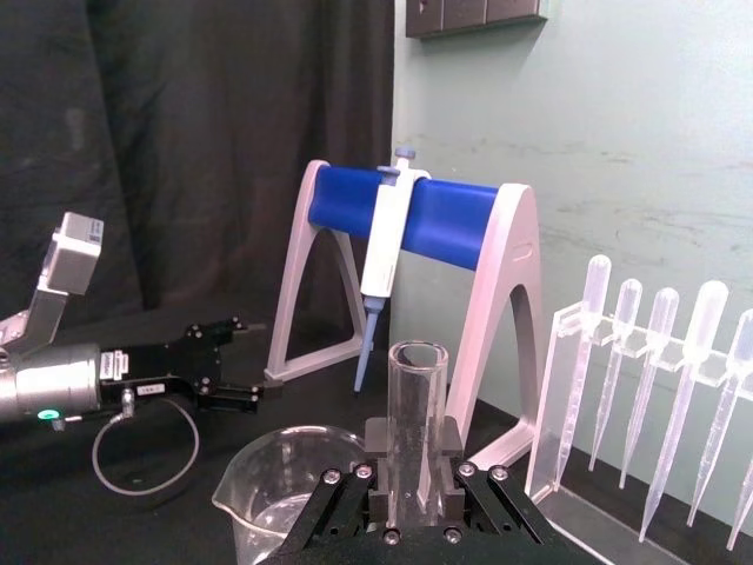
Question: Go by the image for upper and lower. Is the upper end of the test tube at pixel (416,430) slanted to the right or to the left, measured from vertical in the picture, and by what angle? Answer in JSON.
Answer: {"direction": "right", "degrees": 3}

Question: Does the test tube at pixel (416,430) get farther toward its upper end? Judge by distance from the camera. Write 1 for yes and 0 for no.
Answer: 0

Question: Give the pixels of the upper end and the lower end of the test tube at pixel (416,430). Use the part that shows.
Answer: (421,341) and (411,530)

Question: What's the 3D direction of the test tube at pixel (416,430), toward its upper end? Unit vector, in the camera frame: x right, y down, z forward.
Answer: (0.03, -0.97, -0.22)

